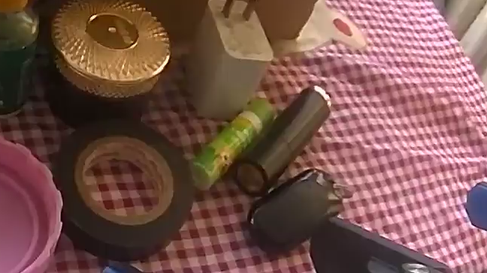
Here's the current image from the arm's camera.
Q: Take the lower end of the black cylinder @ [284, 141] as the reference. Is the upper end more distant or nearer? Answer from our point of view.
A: More distant
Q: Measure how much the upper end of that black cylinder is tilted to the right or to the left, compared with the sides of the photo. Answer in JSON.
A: {"direction": "right", "degrees": 39}
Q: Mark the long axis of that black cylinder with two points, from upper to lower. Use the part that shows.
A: [324, 90] and [241, 190]
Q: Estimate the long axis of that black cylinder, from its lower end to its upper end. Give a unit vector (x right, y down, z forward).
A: [0.54, -0.54, 0.65]
